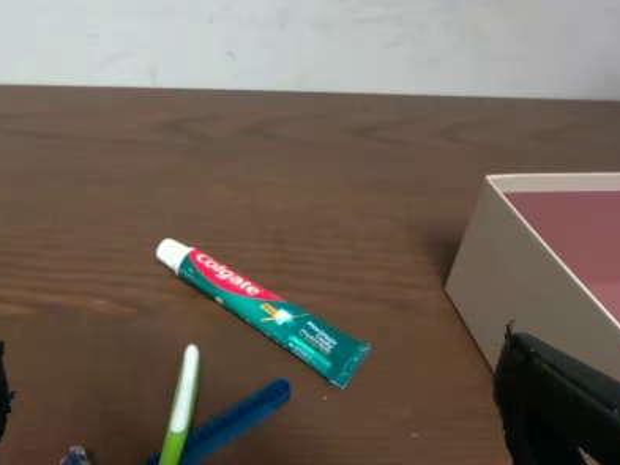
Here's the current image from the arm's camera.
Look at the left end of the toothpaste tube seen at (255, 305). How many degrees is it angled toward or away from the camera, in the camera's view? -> away by 18 deg
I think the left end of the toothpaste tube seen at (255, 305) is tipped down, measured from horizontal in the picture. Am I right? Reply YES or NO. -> NO
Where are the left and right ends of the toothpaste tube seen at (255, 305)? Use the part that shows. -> (160, 244) and (357, 370)
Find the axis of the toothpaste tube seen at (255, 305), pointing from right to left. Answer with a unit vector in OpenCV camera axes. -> [-0.85, -0.46, 0.27]
